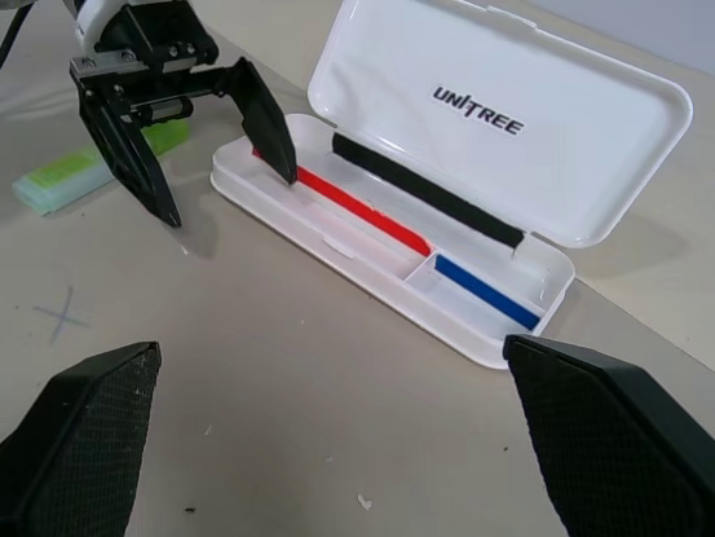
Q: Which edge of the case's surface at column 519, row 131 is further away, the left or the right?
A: Left.
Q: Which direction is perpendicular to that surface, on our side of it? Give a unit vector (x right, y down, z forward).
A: [-0.48, 0.25, -0.84]
